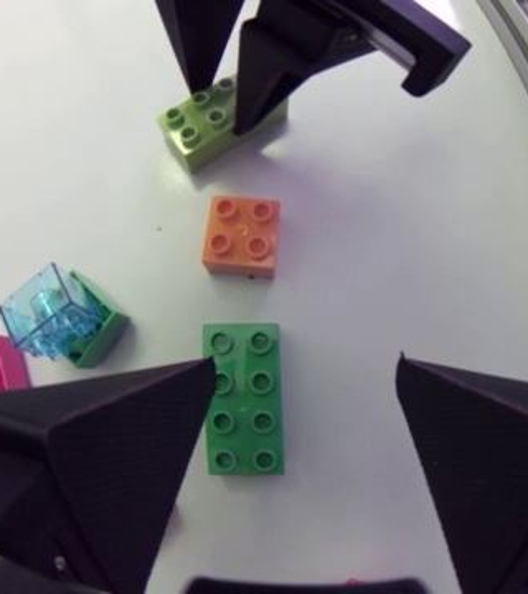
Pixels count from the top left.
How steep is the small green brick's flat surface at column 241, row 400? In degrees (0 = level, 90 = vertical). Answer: 0°
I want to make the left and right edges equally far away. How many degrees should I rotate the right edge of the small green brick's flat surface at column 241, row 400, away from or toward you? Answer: turn it away from me by 5°
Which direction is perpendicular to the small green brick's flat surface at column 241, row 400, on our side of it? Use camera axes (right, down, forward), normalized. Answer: x=-0.03, y=-0.18, z=-0.98
